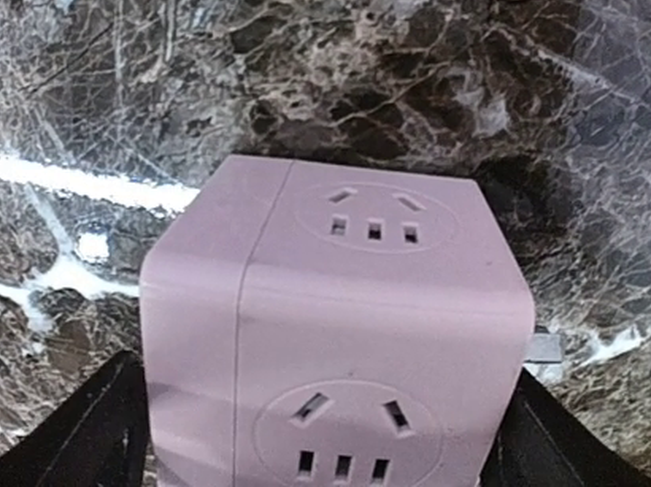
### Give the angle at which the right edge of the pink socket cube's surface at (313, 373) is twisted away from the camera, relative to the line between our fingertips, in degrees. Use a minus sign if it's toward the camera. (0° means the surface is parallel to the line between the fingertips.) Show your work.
Normal (right, down, forward): [-0.06, 0.40, -0.91]
Line between the fingertips: [1.00, -0.01, 0.01]
Result: -5

